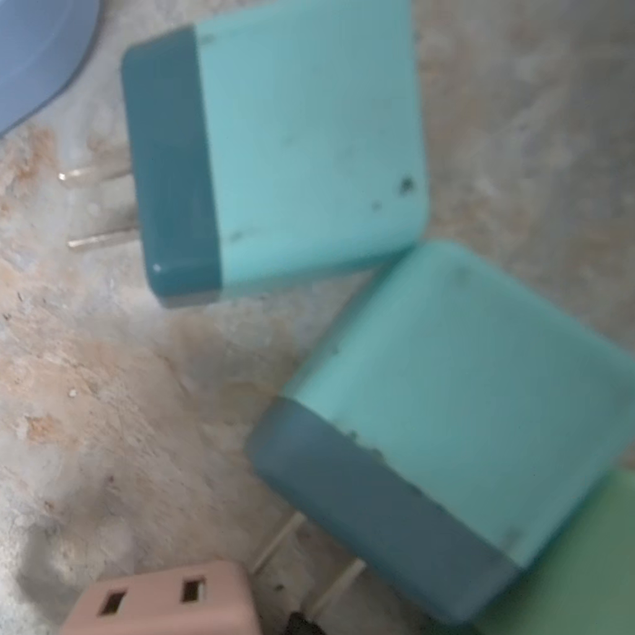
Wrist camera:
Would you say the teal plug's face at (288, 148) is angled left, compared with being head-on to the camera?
No.
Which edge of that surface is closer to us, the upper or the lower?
Lower.
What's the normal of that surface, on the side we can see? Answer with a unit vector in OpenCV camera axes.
[0.28, -0.09, -0.96]
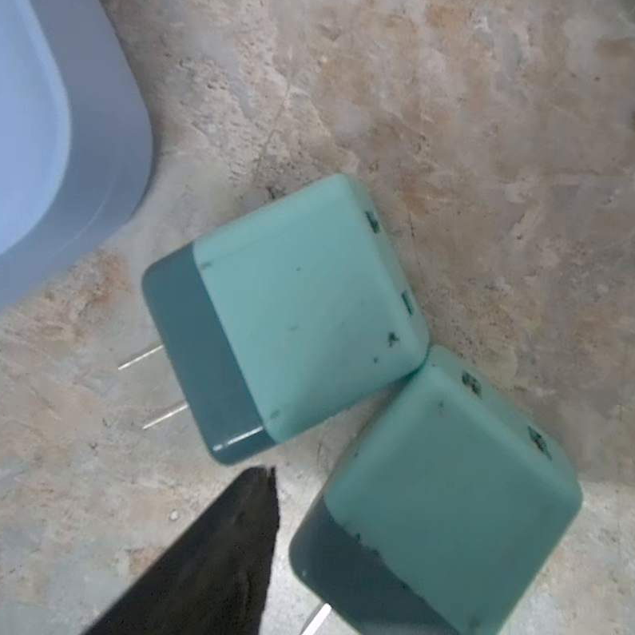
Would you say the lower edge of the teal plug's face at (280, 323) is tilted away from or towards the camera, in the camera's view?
Away.
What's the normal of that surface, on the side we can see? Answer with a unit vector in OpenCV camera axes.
[-0.21, 0.16, -0.96]
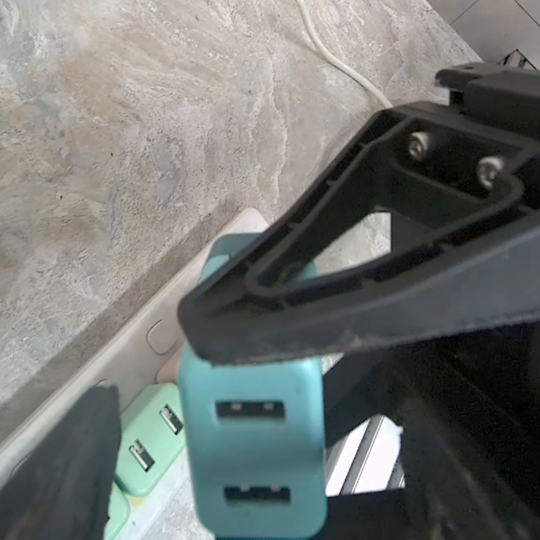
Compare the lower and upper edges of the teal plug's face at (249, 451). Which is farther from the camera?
Lower.
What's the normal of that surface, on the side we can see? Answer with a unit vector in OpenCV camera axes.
[0.01, 0.48, -0.88]
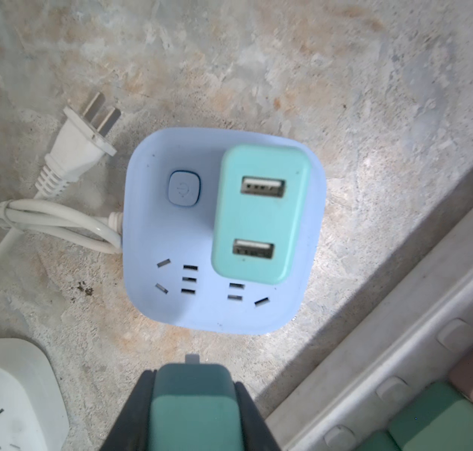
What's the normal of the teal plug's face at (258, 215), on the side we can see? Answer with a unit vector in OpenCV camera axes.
[0.02, 0.22, -0.97]
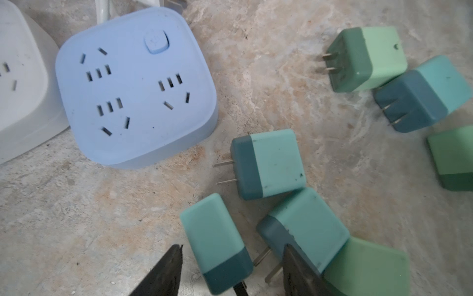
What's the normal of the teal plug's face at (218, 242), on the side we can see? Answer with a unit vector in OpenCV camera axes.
[0.05, -0.22, -0.97]
